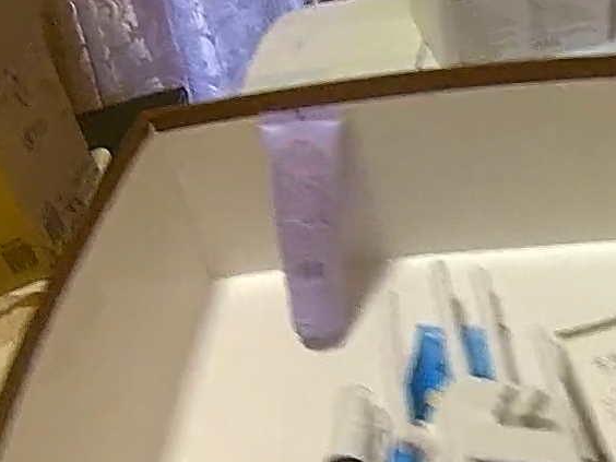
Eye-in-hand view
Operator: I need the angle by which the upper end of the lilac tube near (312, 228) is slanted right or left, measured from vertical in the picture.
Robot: 6 deg left
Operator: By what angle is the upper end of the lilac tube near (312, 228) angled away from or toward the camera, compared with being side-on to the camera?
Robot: 7 deg toward the camera
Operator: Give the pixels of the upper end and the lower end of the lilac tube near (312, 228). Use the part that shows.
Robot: (302, 108) and (328, 348)
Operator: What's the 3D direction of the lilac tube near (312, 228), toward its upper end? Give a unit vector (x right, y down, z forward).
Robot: x=-0.13, y=-0.98, z=-0.13
